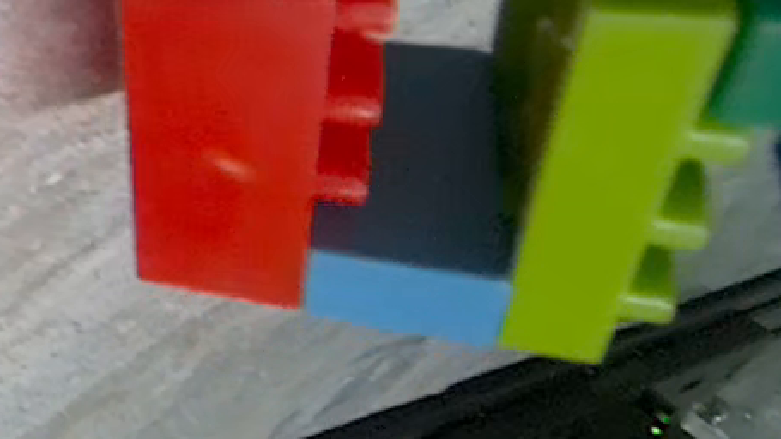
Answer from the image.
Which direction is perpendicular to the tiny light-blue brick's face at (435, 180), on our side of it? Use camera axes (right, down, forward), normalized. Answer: x=0.27, y=-0.45, z=-0.85
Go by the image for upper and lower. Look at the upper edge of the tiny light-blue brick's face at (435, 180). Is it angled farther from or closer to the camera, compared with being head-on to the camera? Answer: Farther from the camera
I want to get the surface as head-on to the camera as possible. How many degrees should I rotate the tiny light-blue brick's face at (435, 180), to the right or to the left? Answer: Turn it to the left by 19 degrees
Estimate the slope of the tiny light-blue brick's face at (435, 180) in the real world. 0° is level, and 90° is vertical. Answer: 83 degrees
